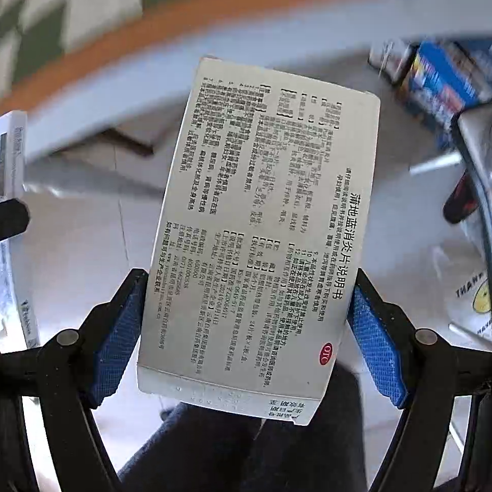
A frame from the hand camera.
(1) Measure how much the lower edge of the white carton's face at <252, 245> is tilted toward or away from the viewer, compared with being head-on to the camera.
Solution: Away from the viewer by 2 degrees.
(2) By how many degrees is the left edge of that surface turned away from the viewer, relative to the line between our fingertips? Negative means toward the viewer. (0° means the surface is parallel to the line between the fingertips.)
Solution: -1
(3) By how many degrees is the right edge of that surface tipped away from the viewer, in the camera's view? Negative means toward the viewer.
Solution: 3
